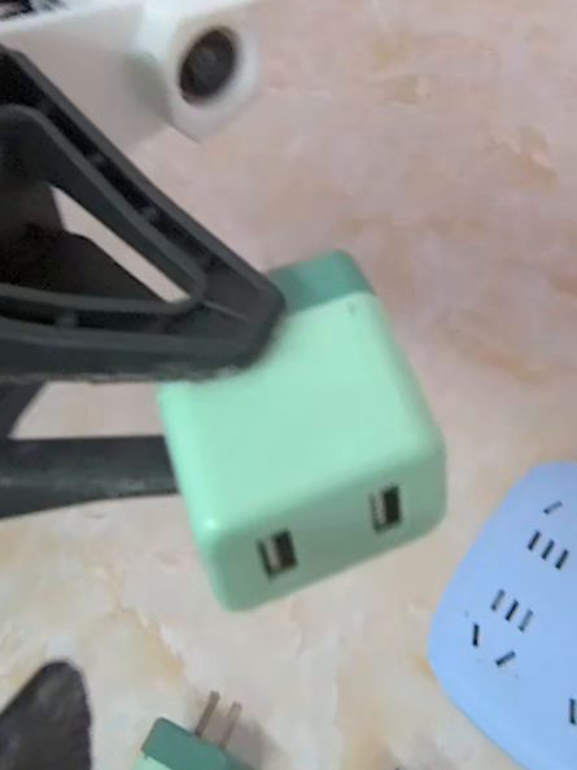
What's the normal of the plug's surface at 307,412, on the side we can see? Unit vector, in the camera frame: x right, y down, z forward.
(-0.17, -0.48, -0.86)
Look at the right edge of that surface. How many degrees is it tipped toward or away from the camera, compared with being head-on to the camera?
toward the camera by 10 degrees
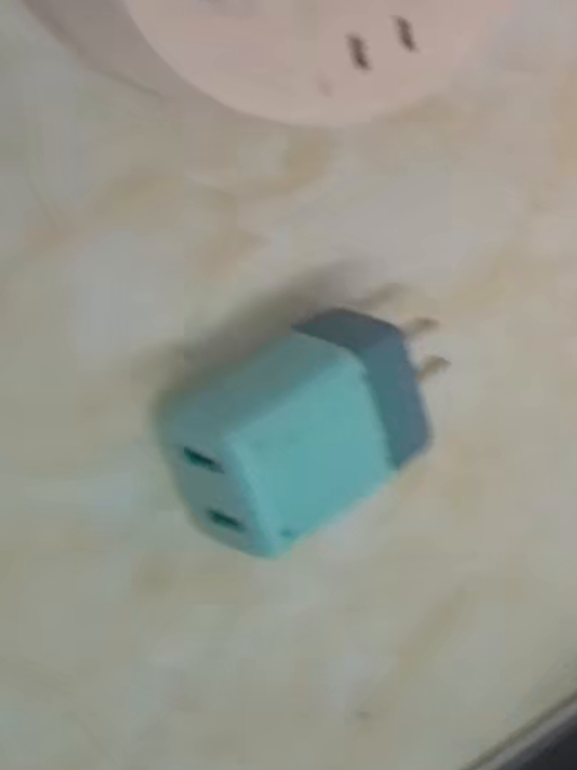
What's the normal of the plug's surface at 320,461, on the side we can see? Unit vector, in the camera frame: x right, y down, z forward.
(0.60, 0.35, -0.72)
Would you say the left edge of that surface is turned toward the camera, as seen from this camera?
yes
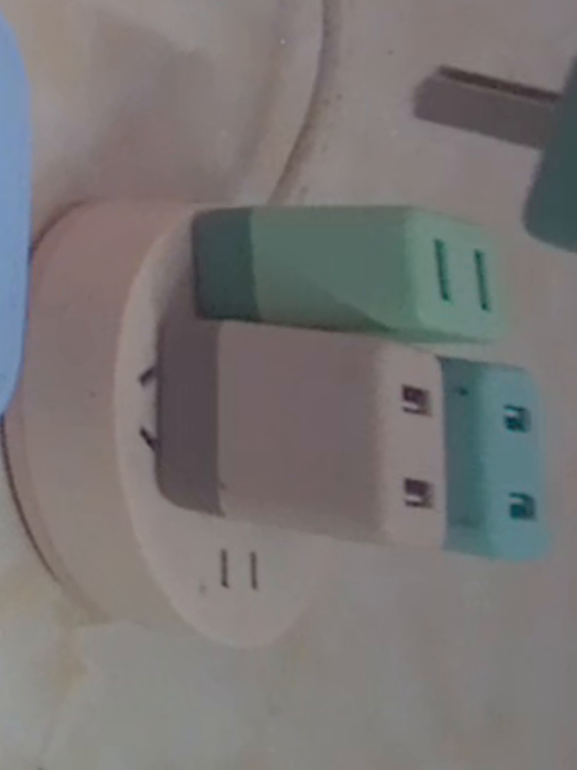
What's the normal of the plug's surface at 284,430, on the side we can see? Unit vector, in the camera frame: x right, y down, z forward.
(-0.39, -0.07, -0.92)
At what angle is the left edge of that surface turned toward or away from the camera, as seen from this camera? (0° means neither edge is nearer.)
away from the camera by 23 degrees
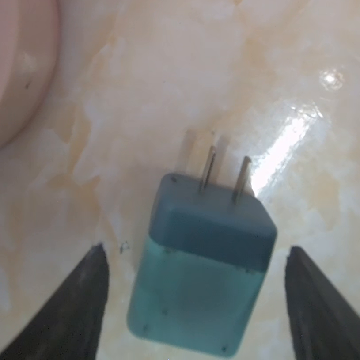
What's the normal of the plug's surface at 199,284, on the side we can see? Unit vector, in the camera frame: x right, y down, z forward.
(0.02, 0.36, -0.93)
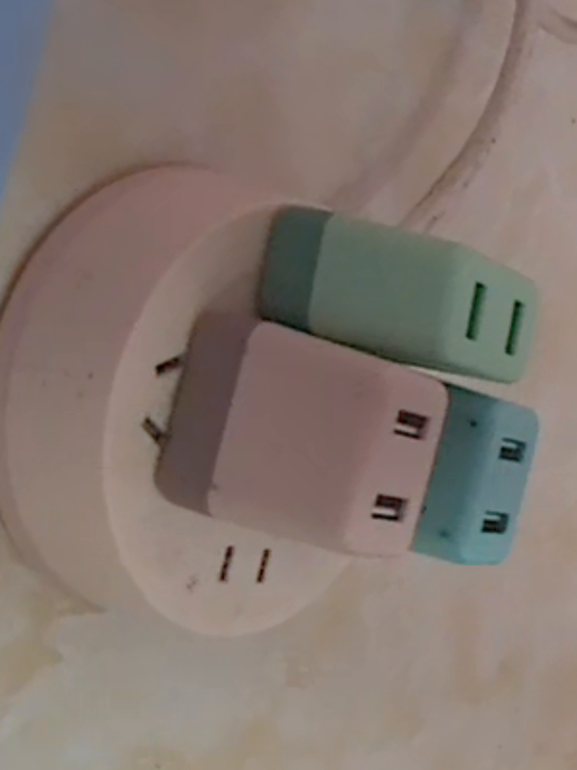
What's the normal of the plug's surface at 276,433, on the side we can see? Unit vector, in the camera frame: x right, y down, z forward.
(-0.55, -0.15, -0.82)
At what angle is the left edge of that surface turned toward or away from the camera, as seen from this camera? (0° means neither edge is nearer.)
away from the camera by 34 degrees
